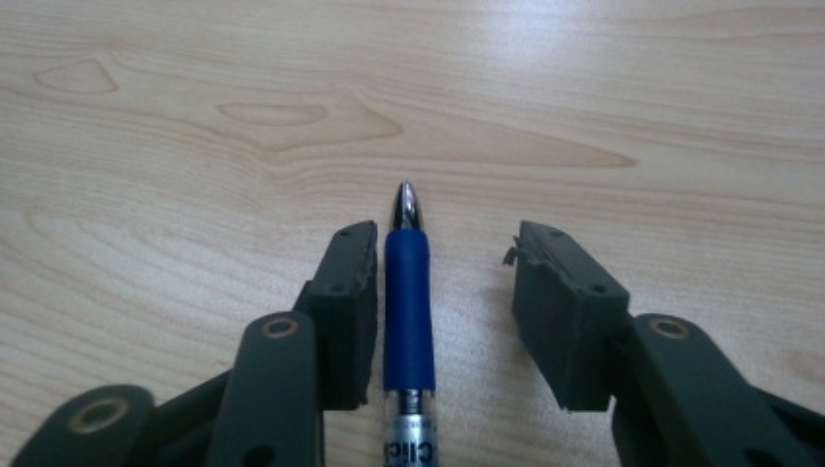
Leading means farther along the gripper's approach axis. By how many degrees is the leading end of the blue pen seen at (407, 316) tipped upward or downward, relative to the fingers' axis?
45 deg up

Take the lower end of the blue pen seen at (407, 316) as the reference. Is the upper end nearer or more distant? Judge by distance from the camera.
more distant

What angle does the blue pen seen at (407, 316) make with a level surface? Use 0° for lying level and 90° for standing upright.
1 deg

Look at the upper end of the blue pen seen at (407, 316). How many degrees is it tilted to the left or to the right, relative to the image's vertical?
1 deg left

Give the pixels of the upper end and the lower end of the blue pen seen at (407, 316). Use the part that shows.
(406, 181) and (409, 466)

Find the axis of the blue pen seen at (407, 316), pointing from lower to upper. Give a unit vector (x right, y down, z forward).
[-0.02, -0.89, 0.45]

